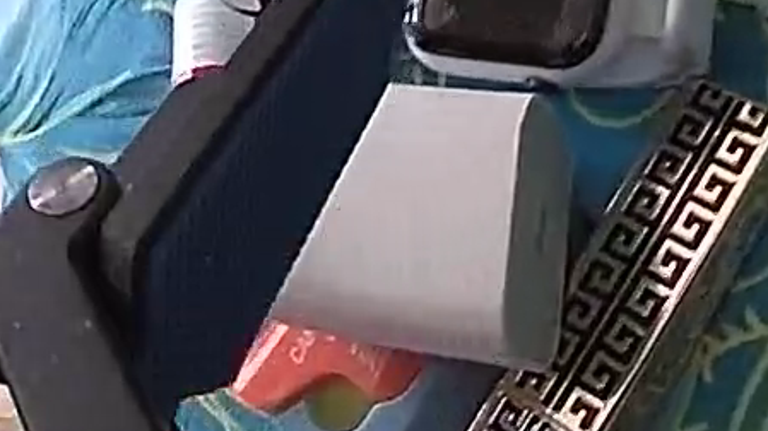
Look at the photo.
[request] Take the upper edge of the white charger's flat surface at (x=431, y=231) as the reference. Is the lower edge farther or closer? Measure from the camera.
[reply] Closer
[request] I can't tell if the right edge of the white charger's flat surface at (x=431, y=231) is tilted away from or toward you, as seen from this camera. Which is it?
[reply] Toward me
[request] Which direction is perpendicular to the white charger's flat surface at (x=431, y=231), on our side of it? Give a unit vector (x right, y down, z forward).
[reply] x=-0.45, y=-0.20, z=-0.87
